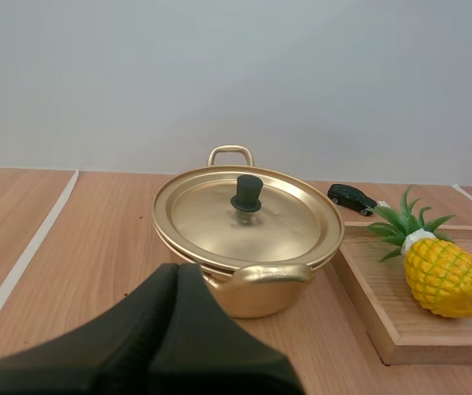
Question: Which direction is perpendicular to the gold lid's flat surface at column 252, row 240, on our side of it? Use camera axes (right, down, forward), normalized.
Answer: x=0.10, y=-0.85, z=-0.52

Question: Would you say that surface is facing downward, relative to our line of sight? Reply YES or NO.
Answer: NO

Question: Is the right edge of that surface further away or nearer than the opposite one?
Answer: Further away

